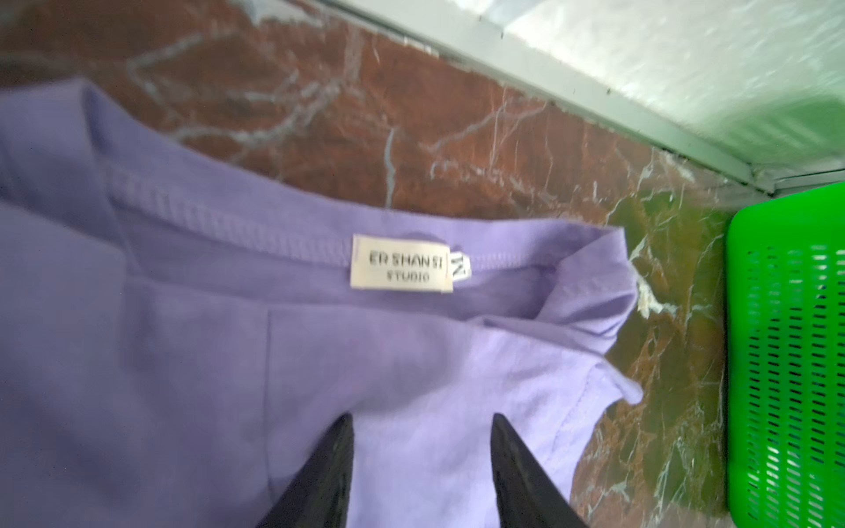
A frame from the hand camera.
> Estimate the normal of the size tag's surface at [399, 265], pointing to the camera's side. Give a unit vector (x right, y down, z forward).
x=0.46, y=0.00, z=-0.89
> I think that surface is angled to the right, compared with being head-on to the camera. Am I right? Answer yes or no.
yes
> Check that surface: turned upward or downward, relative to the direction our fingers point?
up
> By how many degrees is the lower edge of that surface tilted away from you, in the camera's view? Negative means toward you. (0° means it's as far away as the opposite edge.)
0
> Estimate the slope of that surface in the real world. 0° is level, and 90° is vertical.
3°
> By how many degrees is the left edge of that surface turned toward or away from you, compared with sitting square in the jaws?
26° toward
